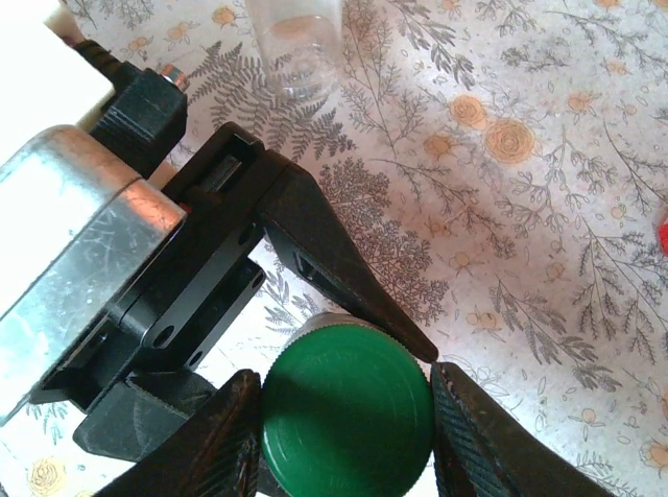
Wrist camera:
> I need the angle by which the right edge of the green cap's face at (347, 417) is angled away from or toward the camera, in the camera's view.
1 deg away
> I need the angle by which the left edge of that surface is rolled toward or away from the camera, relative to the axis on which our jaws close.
1 deg toward
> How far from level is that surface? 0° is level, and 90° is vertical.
4 deg
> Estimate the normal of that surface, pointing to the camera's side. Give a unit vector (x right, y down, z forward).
x=-0.01, y=-0.17, z=-0.98
